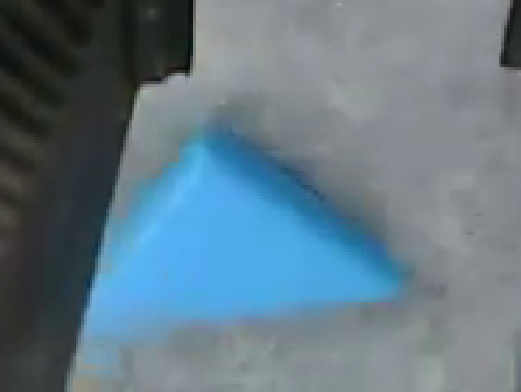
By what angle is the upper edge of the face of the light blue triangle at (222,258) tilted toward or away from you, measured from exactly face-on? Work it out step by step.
Normal (right, down, forward): (0.02, 0.68, -0.73)
Result: 46° toward me

